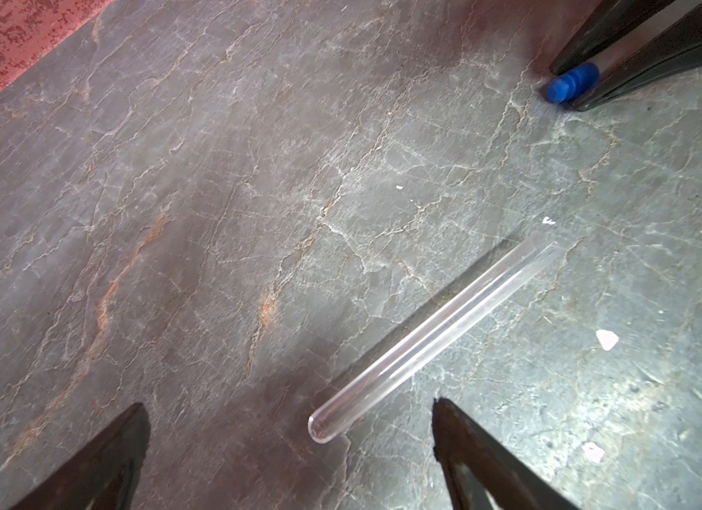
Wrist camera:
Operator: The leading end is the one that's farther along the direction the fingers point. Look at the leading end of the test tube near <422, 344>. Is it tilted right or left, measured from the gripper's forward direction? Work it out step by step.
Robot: Ends: right <551, 237>; left <310, 436>
Axis, left to right (right, down, forward): x=0.78, y=-0.60, z=0.19
Fingers: x=-0.18, y=-0.46, z=0.87
Result: Right.
